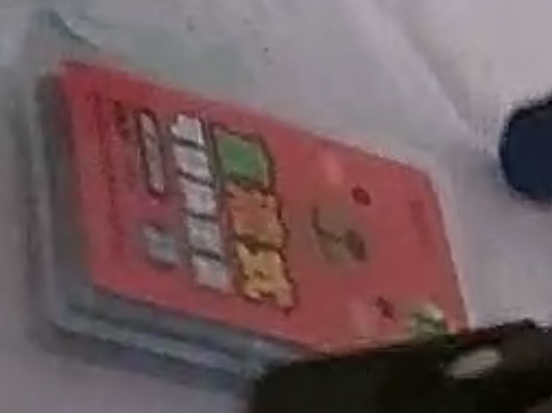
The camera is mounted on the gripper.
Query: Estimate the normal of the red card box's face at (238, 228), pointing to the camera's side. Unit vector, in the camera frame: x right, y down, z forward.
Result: (0.53, -0.58, -0.62)
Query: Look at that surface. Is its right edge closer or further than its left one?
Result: Further
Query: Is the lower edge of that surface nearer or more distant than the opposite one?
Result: Nearer
